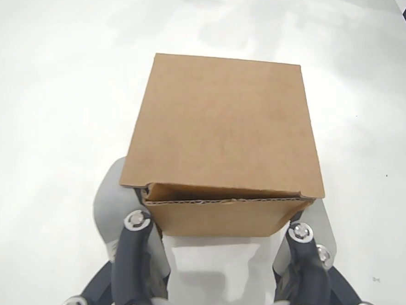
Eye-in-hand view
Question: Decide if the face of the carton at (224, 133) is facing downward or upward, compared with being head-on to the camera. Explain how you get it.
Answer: Normal (right, down, forward): x=-0.01, y=-0.53, z=-0.84
Result: Upward

